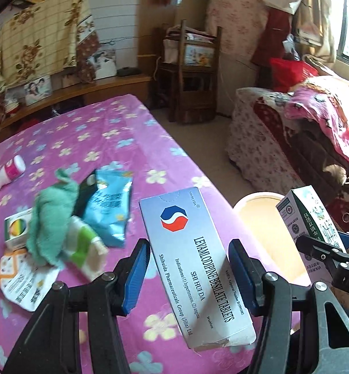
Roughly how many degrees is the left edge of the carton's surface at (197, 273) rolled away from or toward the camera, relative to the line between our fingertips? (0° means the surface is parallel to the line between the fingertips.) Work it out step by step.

Normal (right, down, forward): [-0.01, -0.53, -0.85]
Line between the fingertips: [1.00, 0.01, -0.06]
Result: Toward by 2°

